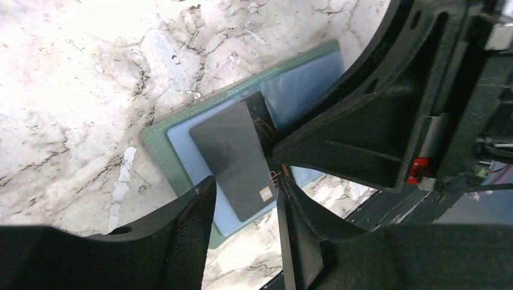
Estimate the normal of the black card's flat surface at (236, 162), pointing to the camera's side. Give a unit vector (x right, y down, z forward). [0.37, 0.31, -0.88]
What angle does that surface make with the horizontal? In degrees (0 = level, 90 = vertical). 6 degrees
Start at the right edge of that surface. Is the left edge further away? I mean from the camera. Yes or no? no
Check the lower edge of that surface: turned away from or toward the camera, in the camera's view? away
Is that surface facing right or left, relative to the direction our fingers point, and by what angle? right by 25 degrees
